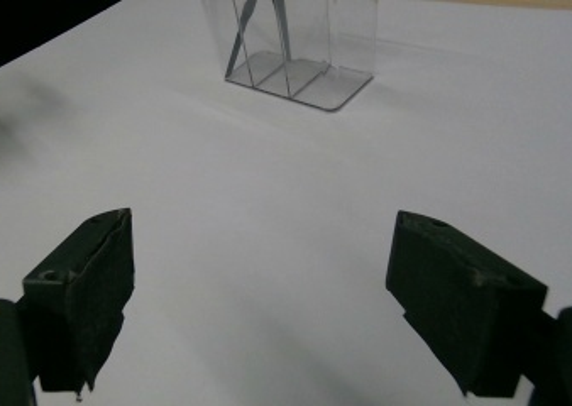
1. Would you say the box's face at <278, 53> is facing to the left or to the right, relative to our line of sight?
left
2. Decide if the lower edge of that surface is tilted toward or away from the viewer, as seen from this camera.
away
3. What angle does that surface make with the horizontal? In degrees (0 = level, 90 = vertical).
89°
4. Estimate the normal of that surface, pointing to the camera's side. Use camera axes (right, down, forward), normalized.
x=-0.64, y=0.62, z=-0.45
